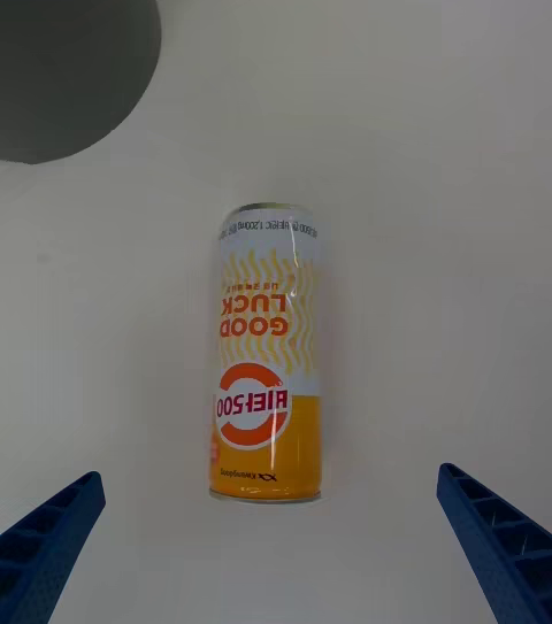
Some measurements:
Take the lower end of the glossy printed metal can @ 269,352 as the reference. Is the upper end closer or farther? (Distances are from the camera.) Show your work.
Ends: upper 274,203; lower 263,501
Axis, lower to upper (right, down, forward): x=0.03, y=-0.98, z=0.22
Result: farther

